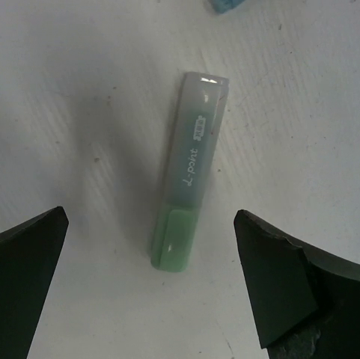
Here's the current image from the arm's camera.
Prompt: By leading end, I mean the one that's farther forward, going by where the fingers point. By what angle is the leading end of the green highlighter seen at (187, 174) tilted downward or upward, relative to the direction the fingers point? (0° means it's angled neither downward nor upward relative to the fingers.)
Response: Upward by 50 degrees

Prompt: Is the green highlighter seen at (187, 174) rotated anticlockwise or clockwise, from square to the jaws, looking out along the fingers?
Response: Clockwise

